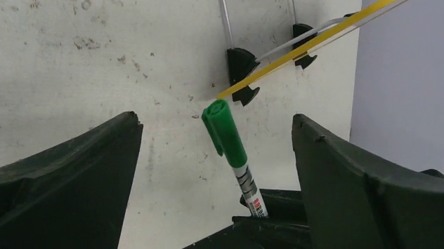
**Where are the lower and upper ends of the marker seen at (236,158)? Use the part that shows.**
(262,219) and (211,102)

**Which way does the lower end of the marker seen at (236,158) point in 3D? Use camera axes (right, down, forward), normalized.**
(0.31, 0.69, 0.65)

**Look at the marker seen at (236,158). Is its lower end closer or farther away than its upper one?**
farther away

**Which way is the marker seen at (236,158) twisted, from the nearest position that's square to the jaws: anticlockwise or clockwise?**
anticlockwise

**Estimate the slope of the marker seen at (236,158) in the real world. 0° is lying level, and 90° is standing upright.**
5 degrees

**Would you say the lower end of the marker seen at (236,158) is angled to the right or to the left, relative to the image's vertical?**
right

